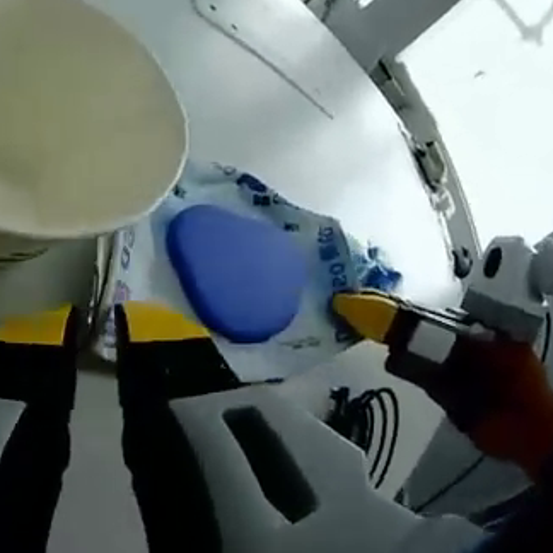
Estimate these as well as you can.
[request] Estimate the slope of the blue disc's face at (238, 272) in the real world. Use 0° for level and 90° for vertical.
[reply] 1°.
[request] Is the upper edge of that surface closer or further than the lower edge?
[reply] Further.
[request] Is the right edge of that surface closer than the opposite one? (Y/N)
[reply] N
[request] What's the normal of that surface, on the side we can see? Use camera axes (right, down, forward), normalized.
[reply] [0.80, -0.26, -0.53]
